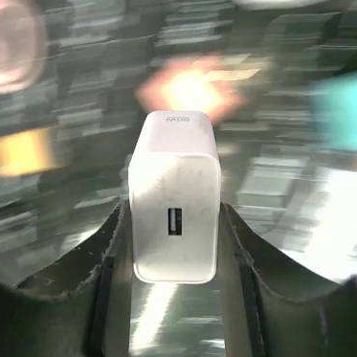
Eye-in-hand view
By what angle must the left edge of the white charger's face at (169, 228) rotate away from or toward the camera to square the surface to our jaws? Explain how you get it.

Normal (right, down, forward): (-0.03, 0.38, -0.93)
Line between the fingertips: (1.00, -0.01, -0.01)
Result: turn it 1 degree toward the camera

